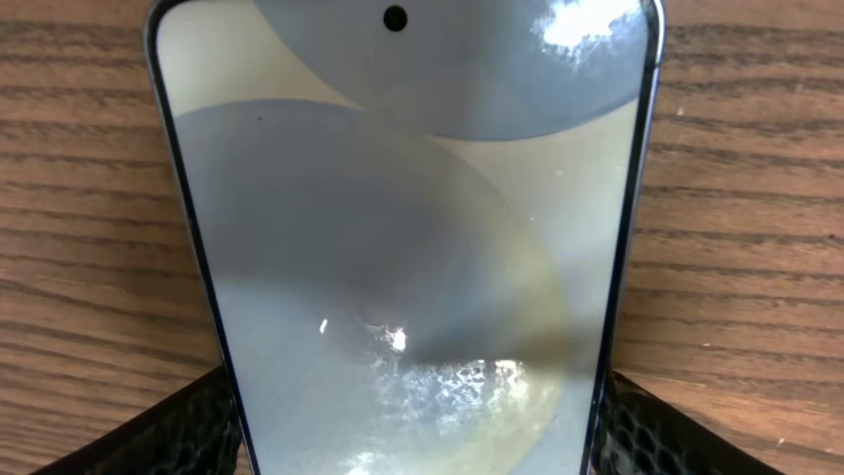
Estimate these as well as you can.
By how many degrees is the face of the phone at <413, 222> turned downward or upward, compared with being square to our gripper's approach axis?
Up by 4 degrees.

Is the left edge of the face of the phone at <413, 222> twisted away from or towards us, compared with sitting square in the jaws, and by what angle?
Away by 1 degree.

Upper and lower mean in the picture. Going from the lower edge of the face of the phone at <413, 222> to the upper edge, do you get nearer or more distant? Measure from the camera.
Nearer.

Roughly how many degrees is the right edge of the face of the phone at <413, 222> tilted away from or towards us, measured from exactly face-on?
Towards by 3 degrees.

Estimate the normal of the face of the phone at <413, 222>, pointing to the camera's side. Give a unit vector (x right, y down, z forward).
(-0.03, 0.38, -0.93)

